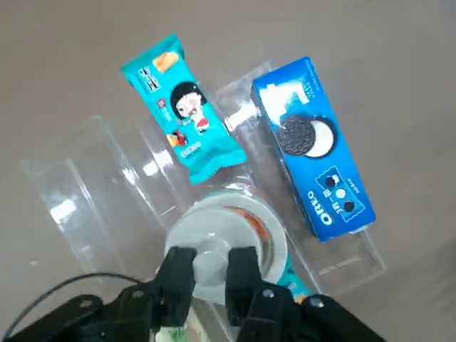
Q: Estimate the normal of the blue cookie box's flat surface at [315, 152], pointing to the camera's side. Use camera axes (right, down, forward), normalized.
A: (-0.07, 0.04, -1.00)
